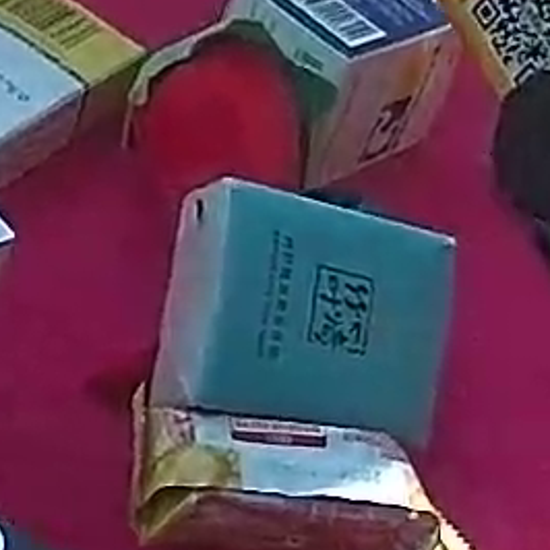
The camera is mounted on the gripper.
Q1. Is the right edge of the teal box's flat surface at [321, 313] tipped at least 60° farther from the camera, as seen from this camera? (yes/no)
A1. no

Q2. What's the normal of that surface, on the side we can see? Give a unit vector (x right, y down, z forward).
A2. [0.57, -0.11, -0.82]

